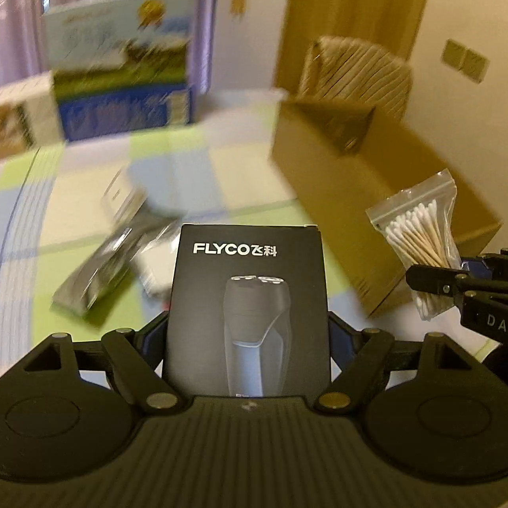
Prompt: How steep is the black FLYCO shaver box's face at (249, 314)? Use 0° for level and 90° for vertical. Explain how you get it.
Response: Normal (right, down, forward): [0.05, -0.48, -0.87]
Up: [0.14, -0.60, -0.79]
Result: 10 deg

